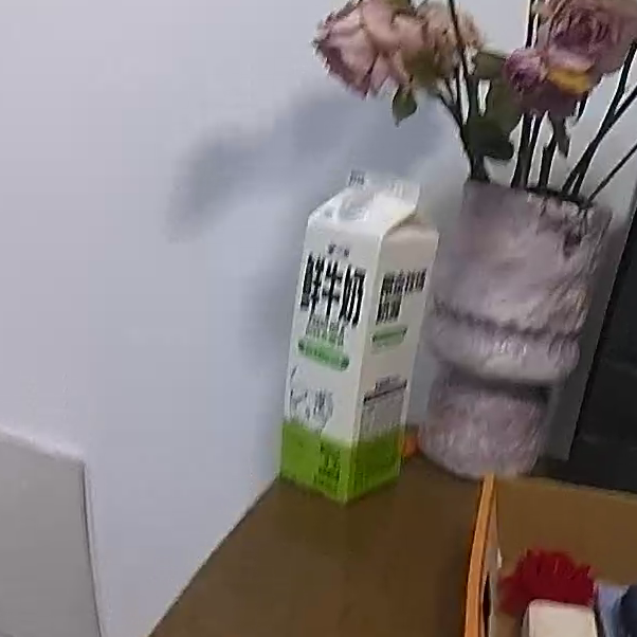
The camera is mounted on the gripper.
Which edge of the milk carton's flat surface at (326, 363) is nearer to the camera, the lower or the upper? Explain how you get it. Normal (right, down, forward): [-0.65, 0.13, -0.75]
Result: The upper edge.
